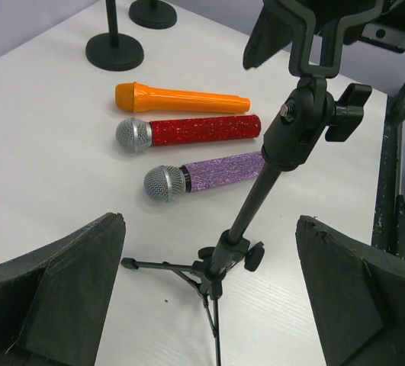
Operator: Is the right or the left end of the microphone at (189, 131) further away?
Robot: right
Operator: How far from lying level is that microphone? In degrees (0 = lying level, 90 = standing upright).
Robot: 3 degrees
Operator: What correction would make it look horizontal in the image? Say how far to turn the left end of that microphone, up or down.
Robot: turn it 5 degrees up
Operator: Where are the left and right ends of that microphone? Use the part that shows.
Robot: (115, 138) and (260, 124)
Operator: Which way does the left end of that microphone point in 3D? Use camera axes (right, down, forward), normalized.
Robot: [-0.93, 0.15, -0.34]
